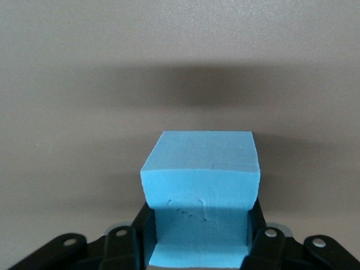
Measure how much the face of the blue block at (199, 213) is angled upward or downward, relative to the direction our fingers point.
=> Down by 10°
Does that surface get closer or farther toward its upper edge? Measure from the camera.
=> Closer
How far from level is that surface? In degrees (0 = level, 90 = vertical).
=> 2°
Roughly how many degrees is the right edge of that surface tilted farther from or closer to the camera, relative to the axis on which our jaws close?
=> Closer by 1°
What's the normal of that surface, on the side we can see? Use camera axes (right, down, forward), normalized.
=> x=-0.16, y=0.36, z=-0.92
